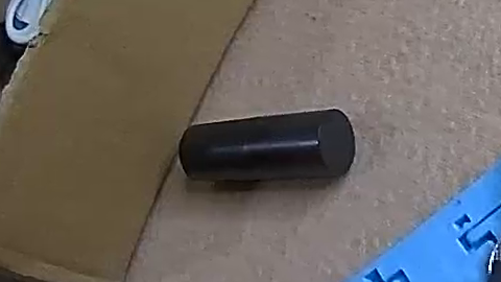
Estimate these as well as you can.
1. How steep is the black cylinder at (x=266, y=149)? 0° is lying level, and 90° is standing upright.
2°
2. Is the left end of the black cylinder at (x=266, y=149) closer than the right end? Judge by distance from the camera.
no
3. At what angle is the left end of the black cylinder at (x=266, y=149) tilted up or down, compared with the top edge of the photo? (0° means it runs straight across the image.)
down by 3°
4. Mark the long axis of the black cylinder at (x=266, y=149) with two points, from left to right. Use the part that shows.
(x=178, y=154) and (x=354, y=143)
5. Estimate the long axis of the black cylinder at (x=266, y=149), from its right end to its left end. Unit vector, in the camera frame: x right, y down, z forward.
[-0.78, 0.05, 0.63]
